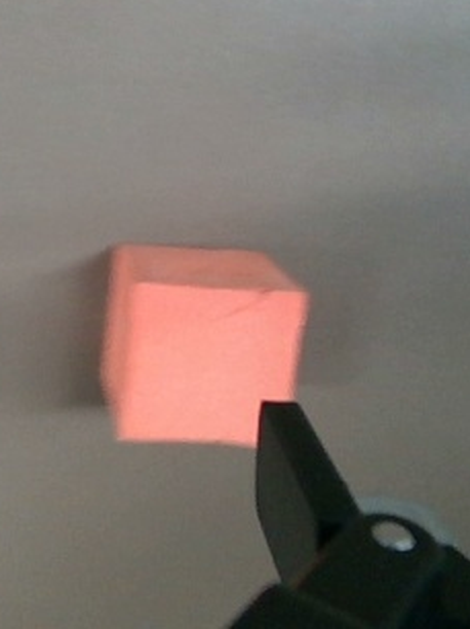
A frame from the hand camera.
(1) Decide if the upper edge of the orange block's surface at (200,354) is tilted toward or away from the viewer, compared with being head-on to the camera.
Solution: toward
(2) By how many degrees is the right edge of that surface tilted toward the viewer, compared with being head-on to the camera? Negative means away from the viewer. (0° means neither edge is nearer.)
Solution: -11
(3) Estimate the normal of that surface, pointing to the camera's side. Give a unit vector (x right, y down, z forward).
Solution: [0.22, 0.29, -0.93]
